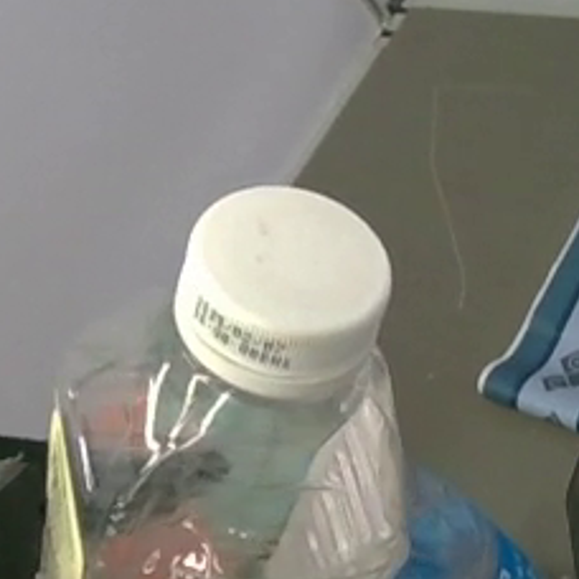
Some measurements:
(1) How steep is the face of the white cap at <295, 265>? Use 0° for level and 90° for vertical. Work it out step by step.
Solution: Normal (right, down, forward): (0.25, -0.64, -0.73)
Up: (-0.54, -0.53, -0.65)
Result: 47 degrees
